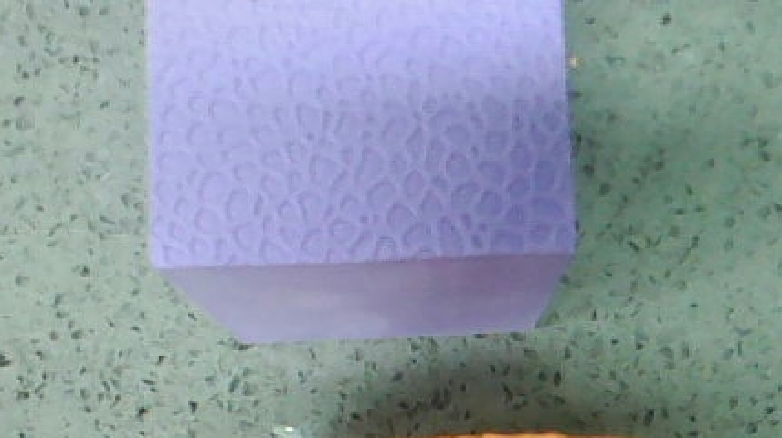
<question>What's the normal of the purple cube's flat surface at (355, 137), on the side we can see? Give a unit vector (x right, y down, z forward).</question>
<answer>(-0.07, -0.30, -0.95)</answer>
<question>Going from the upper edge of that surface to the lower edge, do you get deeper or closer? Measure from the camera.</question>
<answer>closer</answer>
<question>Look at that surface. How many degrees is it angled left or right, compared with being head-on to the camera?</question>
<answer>left by 6 deg</answer>
